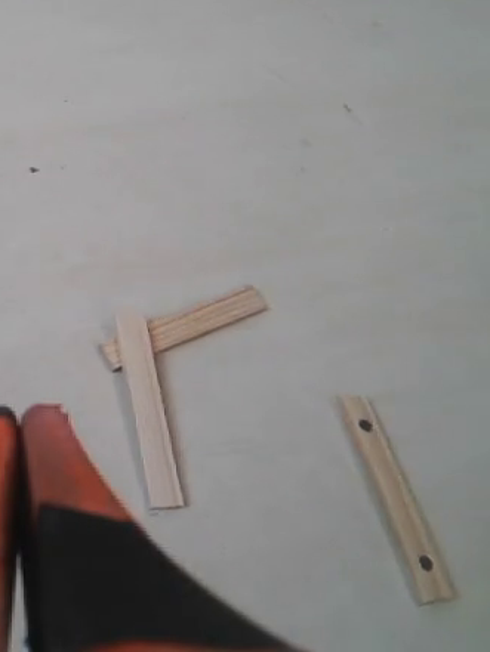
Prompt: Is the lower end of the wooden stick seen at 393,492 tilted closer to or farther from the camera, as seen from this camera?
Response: closer

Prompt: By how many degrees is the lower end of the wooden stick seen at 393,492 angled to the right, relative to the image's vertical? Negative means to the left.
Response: 24

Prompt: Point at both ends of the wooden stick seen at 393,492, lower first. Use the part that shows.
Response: 440,601 and 349,393

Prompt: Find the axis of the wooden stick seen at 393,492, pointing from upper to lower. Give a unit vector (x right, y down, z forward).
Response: [0.30, 0.86, -0.41]

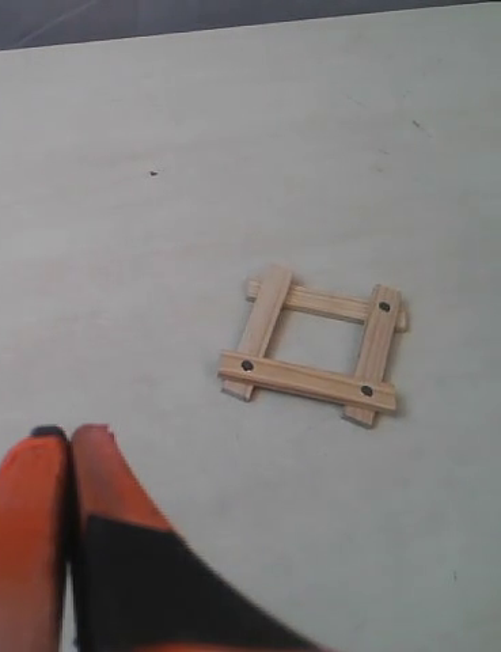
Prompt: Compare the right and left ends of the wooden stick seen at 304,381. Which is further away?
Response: right

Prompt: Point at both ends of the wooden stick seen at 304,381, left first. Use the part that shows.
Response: 219,363 and 397,400

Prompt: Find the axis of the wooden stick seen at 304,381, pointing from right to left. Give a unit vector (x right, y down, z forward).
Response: [-0.95, -0.20, -0.24]

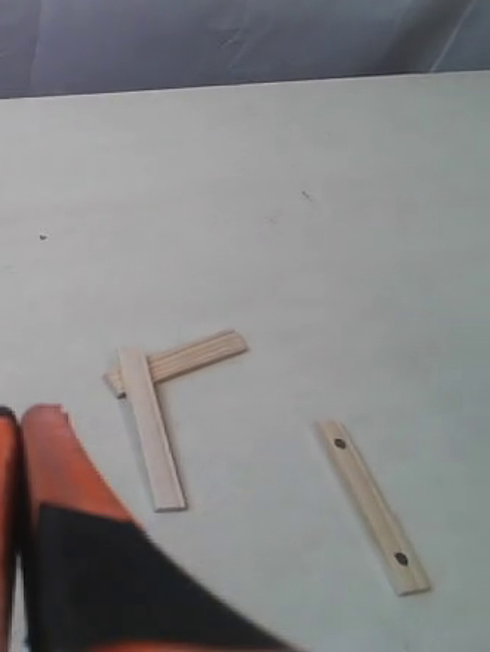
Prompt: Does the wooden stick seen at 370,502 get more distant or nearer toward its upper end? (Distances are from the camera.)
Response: more distant

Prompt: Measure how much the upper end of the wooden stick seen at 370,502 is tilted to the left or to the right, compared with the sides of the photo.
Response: 28 degrees left

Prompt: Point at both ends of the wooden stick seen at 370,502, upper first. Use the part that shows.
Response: 326,420 and 417,592

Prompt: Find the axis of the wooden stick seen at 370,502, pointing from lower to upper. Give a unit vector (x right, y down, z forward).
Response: [-0.35, -0.75, 0.56]

